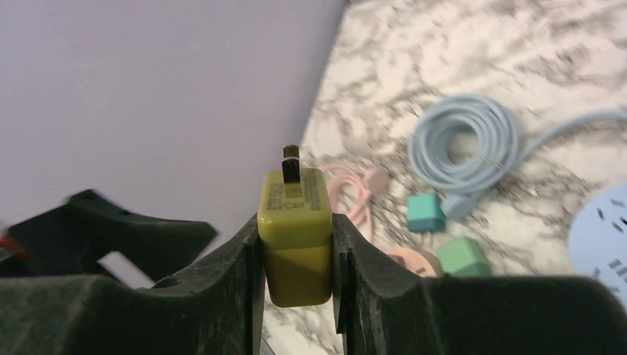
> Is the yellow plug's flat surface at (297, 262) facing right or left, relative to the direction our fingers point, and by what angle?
0 degrees
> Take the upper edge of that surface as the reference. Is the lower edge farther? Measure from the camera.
Yep
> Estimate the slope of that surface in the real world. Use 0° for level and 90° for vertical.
65 degrees
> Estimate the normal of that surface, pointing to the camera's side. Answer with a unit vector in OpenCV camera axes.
(0.01, 0.42, -0.91)
